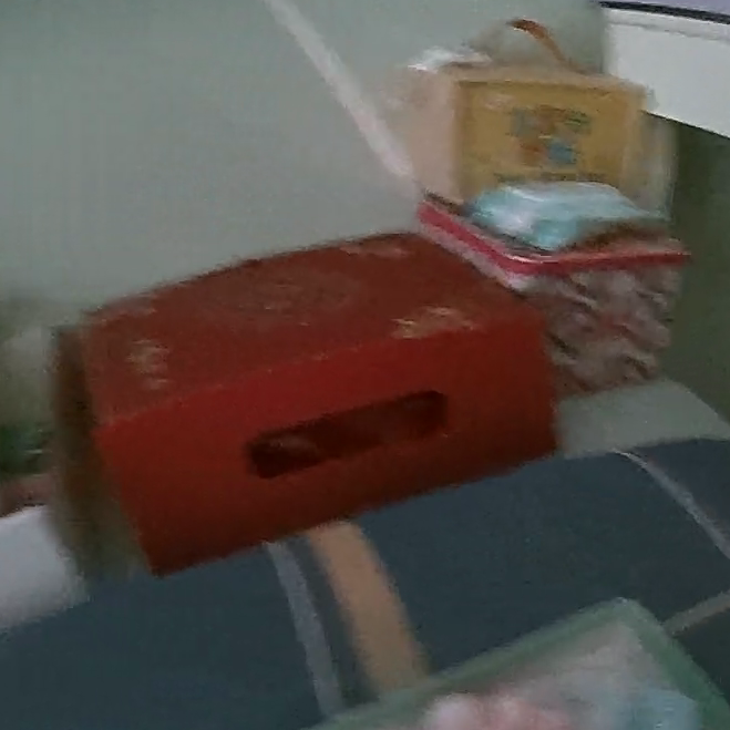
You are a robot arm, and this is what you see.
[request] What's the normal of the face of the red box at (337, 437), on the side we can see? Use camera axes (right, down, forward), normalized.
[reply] x=0.32, y=0.04, z=-0.95
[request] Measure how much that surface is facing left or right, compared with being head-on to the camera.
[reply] 16° right
